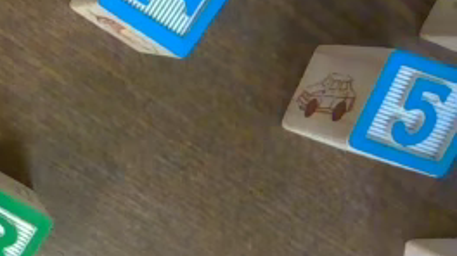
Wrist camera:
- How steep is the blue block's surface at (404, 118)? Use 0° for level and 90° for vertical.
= 1°
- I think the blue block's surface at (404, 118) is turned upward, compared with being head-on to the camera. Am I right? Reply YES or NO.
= NO
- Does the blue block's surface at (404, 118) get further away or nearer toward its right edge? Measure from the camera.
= further away
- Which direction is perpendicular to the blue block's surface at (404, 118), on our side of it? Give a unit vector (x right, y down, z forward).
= x=0.45, y=0.20, z=-0.87
